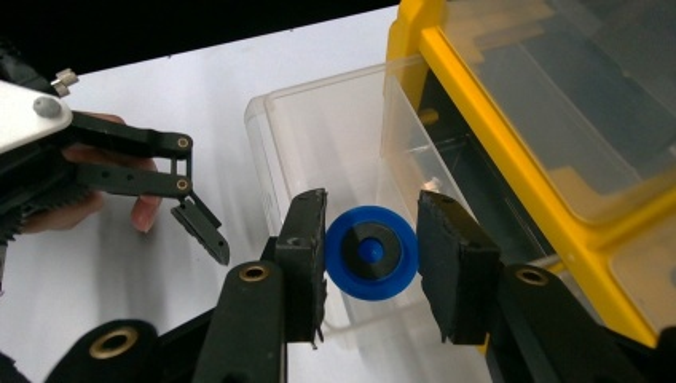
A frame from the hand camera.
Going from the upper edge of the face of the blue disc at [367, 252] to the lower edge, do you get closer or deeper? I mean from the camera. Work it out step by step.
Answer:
Normal (right, down, forward): (0.01, -0.35, -0.94)
Result: Closer.
